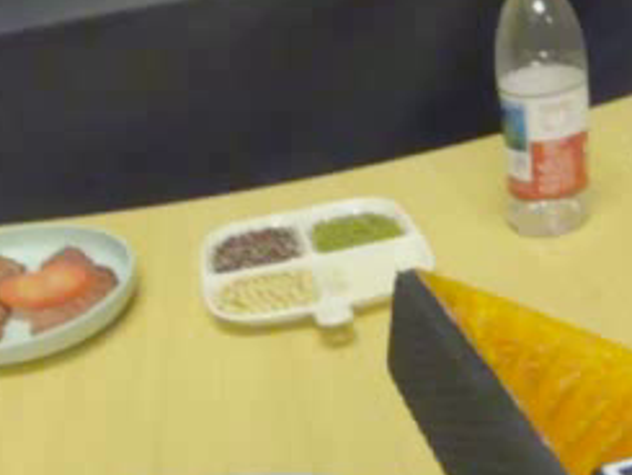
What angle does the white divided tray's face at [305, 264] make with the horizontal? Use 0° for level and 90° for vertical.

2 degrees

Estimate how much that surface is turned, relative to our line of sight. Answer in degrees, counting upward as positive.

58

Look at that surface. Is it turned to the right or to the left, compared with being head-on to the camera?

left

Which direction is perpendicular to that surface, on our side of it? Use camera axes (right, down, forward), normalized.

x=-0.16, y=-0.86, z=-0.49

